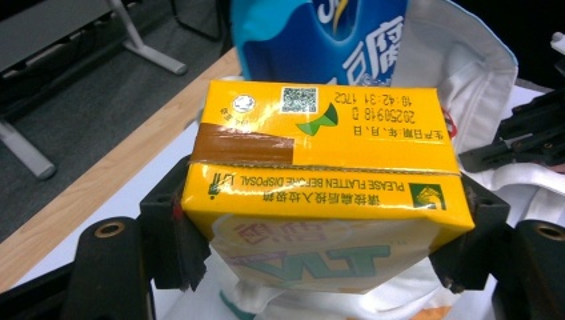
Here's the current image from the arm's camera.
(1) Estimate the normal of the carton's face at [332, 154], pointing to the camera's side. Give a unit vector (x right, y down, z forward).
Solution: (-0.02, -0.46, -0.89)
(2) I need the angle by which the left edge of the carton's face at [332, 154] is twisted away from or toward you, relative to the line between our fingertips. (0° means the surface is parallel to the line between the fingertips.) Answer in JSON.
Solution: {"direction": "away", "degrees": 1}
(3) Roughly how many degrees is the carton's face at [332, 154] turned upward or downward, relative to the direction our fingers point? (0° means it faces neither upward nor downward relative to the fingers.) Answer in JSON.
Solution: {"direction": "up", "degrees": 45}
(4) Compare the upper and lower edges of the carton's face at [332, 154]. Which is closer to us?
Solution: the lower edge
